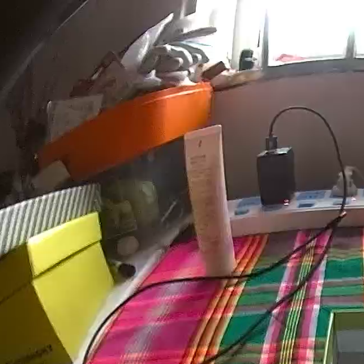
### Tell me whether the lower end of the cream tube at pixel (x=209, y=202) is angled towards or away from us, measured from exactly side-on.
Away from us

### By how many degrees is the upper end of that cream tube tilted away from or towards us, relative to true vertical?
5° away from us

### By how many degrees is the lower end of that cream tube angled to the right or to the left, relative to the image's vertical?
7° to the right

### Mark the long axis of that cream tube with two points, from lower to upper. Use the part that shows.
(x=221, y=276) and (x=203, y=128)

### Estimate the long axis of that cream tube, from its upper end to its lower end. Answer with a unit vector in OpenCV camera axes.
[0.21, 0.97, 0.10]

